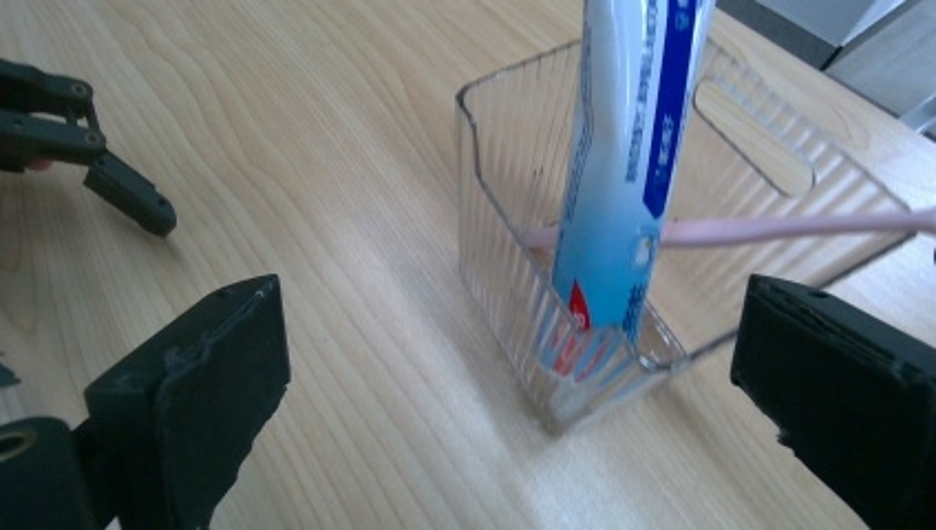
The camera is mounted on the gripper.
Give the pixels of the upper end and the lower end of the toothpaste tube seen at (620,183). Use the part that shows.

(652,0) and (592,343)

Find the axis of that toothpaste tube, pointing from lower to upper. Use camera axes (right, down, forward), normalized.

[0.09, -0.95, -0.29]

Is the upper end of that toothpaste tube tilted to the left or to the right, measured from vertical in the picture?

right

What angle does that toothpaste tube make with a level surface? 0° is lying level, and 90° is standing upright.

48°

